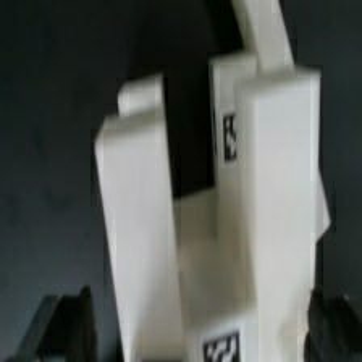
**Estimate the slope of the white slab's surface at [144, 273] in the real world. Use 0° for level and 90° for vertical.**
5 degrees

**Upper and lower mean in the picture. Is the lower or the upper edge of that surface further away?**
lower

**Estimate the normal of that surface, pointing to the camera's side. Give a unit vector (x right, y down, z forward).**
(0.06, 0.24, -0.97)

